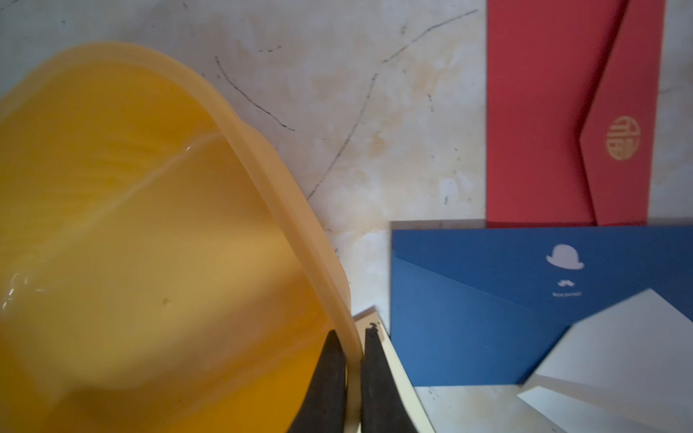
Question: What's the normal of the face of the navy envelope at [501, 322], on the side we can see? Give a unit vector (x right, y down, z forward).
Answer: (-0.03, 0.18, -0.98)

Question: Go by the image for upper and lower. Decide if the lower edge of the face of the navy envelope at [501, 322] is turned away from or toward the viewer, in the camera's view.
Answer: Away

